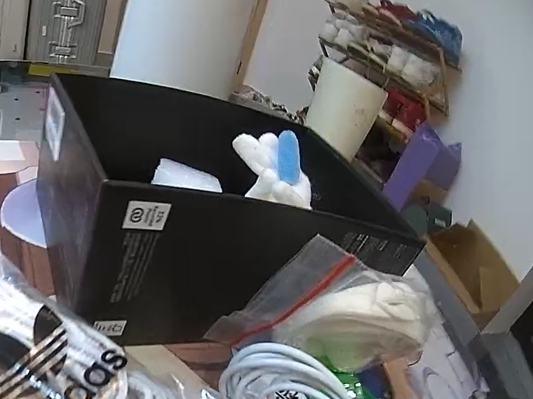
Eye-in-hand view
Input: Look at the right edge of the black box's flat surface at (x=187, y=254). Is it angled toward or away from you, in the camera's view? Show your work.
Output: Normal (right, down, forward): [0.48, 0.57, -0.67]
Result: Away from me.
